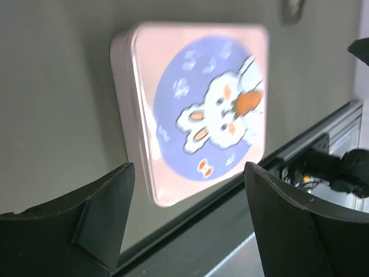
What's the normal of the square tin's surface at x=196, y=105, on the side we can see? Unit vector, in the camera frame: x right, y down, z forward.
[0.55, 0.22, -0.81]
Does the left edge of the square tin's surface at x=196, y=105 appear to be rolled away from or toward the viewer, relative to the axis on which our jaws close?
Toward the viewer.
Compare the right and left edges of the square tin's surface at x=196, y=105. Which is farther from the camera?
The right edge.
